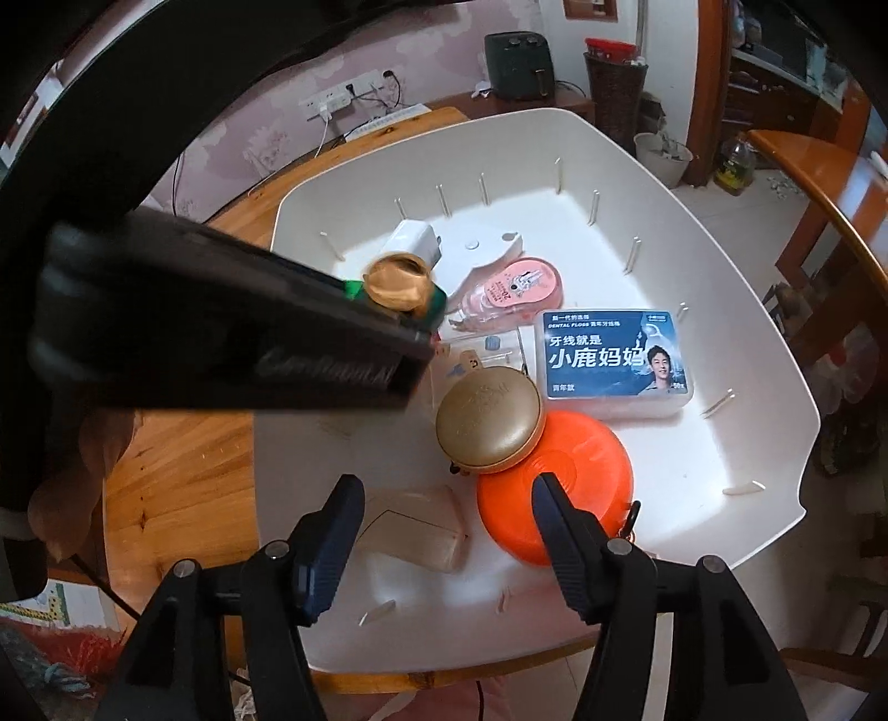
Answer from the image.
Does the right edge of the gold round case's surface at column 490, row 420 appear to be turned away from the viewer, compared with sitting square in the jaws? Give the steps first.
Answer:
Normal (right, down, forward): [-0.29, -0.44, -0.85]
Line between the fingertips: [1.00, 0.00, -0.01]
Result: No.
